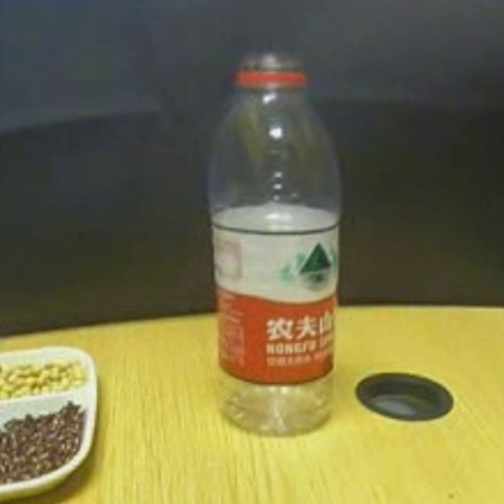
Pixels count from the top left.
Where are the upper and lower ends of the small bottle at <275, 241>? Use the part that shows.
<267, 54> and <274, 434>

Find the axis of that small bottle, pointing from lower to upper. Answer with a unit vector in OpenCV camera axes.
(-0.01, -0.99, -0.10)

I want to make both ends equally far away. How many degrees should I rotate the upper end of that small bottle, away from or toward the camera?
turn it away from the camera by 5°

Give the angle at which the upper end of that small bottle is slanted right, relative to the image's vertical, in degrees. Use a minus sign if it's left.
-1

